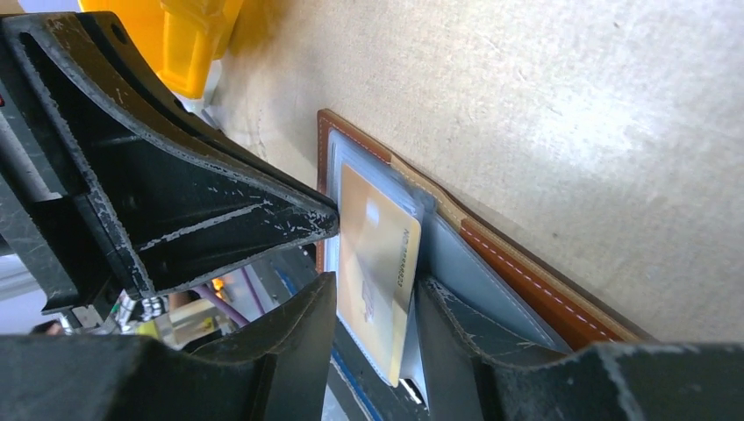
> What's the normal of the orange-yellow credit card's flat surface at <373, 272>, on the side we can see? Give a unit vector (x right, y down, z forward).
x=-0.84, y=0.22, z=-0.50
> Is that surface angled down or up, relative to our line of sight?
down
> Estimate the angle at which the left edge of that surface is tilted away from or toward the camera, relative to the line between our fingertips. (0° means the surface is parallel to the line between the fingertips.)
away from the camera by 56°
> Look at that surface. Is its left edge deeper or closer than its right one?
deeper
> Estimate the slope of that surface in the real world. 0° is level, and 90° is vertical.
4°
